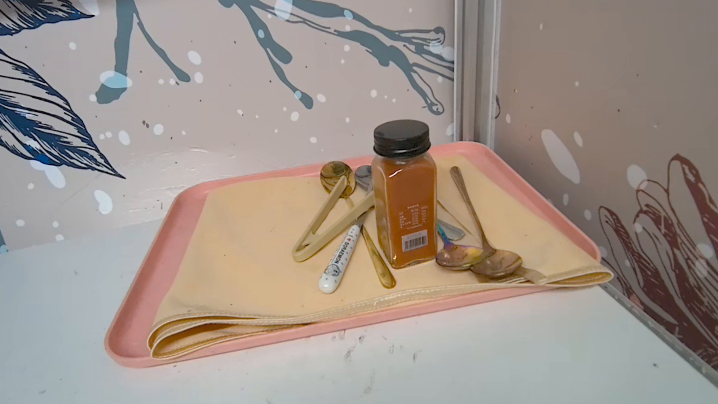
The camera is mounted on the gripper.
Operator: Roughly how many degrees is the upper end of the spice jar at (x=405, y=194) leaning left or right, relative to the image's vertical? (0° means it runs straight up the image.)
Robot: left by 3°
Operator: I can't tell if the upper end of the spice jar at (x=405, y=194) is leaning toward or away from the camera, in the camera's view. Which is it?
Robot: toward the camera
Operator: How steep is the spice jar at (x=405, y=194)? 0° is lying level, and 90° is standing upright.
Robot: 88°
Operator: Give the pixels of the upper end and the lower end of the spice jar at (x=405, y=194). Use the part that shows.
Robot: (x=401, y=119) and (x=409, y=267)
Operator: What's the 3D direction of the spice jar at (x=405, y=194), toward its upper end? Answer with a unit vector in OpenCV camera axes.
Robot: [-0.11, -0.88, -0.46]
